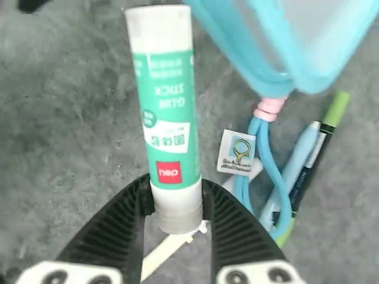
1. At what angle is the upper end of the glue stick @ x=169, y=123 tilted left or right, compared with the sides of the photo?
Left by 6°
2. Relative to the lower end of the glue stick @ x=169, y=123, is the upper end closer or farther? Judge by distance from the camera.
Closer
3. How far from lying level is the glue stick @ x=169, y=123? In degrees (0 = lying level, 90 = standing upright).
12°
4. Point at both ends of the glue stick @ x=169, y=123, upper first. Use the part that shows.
x=157, y=5 and x=180, y=233
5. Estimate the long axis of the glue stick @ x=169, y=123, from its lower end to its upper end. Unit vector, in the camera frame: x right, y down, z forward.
(-0.06, -0.91, -0.42)
